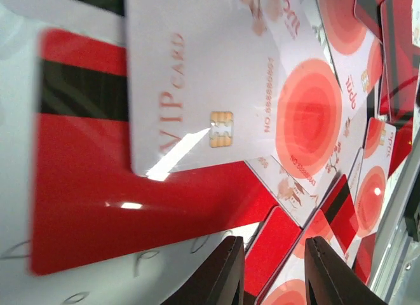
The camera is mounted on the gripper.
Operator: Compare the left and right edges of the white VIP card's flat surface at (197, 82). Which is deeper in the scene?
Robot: right
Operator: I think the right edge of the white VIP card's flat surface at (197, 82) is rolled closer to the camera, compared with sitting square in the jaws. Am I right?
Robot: no
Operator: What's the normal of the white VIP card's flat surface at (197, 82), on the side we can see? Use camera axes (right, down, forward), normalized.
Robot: [0.58, 0.16, -0.80]
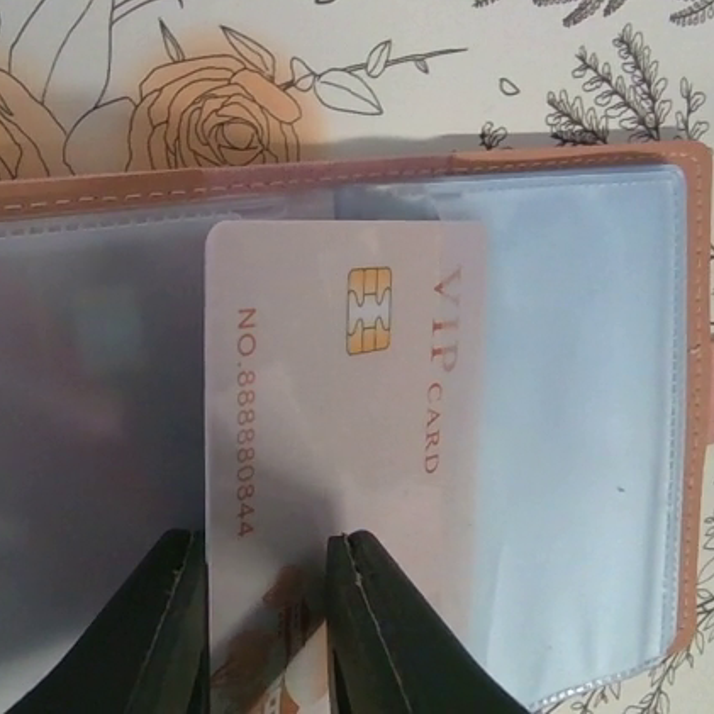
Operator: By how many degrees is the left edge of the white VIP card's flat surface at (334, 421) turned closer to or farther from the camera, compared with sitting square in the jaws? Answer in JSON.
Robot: {"direction": "closer", "degrees": 30}
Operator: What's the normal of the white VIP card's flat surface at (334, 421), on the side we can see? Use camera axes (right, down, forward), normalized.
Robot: [0.59, 0.19, -0.78]
